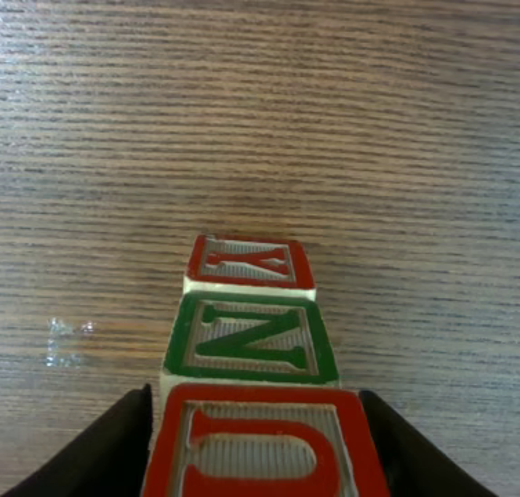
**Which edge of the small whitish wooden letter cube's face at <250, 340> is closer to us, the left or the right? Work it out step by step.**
Normal (right, down, forward): [0.09, -0.92, -0.37]
Result: the left edge

